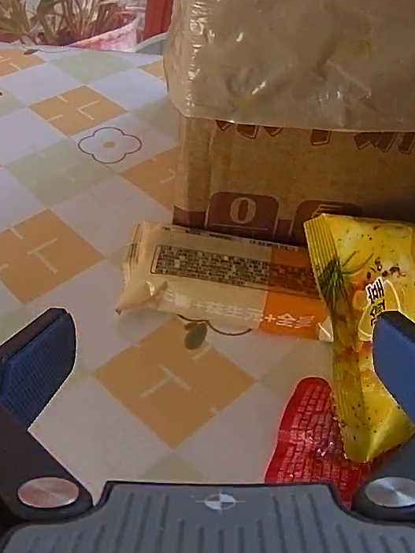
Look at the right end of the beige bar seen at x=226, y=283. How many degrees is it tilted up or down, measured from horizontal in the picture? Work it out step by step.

Ends: right x=329, y=303; left x=123, y=260
Result: 12° down

